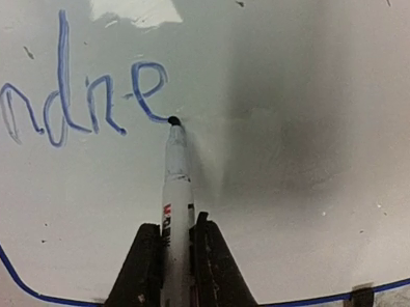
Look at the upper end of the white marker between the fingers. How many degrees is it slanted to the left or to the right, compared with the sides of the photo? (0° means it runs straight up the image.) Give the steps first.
Ends: upper (175, 116); lower (178, 306)
Result: left by 1 deg
